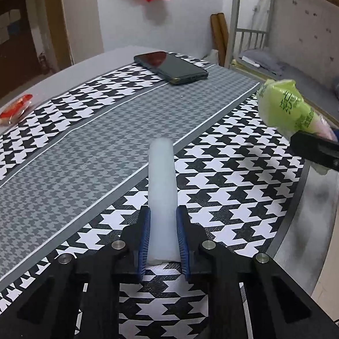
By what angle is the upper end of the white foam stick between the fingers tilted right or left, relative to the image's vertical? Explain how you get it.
Ends: upper x=160, y=137; lower x=166, y=265
Result: 3° left
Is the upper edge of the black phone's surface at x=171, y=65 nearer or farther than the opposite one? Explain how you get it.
Normal (right, down, forward): (0.01, -0.59, -0.81)
Result: Farther
